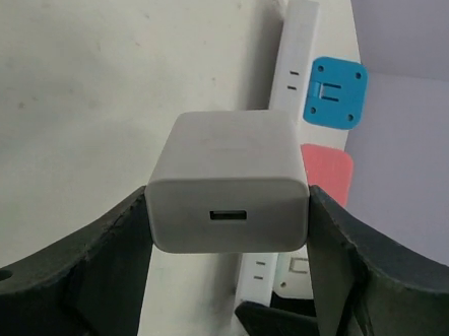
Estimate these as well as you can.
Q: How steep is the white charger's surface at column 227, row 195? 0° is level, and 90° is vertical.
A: 65 degrees
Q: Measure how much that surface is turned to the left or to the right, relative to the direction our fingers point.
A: left by 2 degrees
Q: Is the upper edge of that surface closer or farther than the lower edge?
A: closer
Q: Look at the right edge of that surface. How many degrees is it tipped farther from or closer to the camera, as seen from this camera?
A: closer by 5 degrees
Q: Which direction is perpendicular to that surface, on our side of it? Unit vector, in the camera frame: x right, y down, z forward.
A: x=-0.08, y=0.51, z=-0.85
